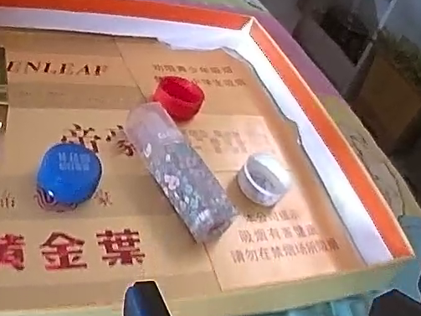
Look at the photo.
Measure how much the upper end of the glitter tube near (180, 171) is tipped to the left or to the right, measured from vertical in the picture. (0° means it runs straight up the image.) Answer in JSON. {"direction": "left", "degrees": 35}
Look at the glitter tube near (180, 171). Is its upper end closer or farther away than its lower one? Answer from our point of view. Farther away.
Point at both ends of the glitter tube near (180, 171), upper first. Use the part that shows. (135, 108) and (222, 235)
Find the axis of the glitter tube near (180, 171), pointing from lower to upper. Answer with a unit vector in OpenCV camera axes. x=-0.55, y=-0.73, z=0.42
